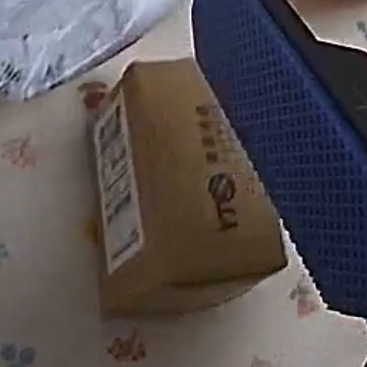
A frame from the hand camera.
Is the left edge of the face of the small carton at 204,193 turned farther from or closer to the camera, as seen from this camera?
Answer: closer
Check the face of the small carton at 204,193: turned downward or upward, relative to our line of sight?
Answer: up
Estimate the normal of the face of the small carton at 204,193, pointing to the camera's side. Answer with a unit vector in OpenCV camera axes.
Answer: x=0.37, y=-0.31, z=-0.87
